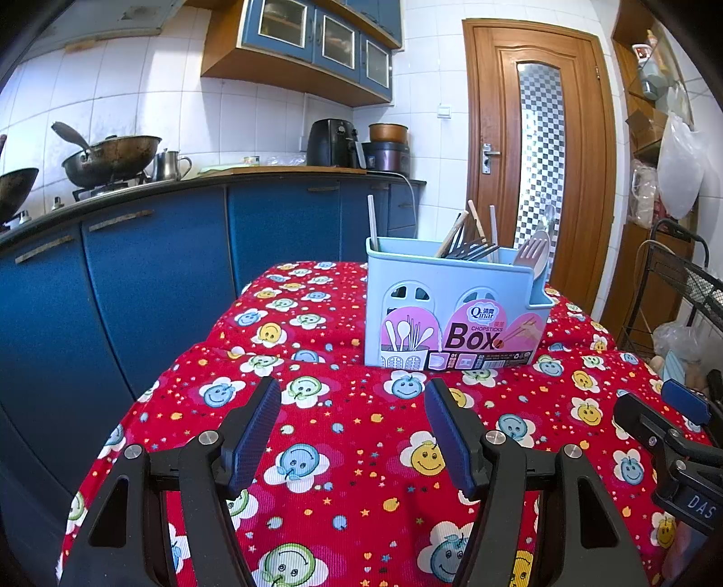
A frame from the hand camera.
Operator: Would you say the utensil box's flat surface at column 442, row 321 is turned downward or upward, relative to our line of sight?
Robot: Down.
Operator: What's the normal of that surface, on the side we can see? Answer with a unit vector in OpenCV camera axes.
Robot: (-0.03, 0.39, -0.92)
